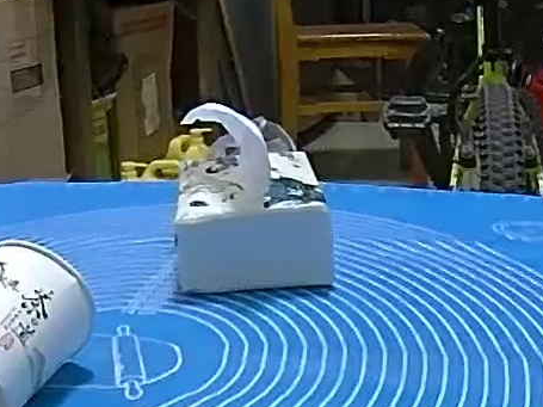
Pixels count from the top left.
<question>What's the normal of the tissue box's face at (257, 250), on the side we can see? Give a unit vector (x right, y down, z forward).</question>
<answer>(0.05, 0.23, -0.97)</answer>
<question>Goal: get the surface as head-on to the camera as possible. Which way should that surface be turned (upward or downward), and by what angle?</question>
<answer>Turn it upward by 16 degrees</answer>
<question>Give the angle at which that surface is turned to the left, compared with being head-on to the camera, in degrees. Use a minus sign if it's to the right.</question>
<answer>-2</answer>
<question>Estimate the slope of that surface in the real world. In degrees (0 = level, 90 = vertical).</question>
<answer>87 degrees</answer>
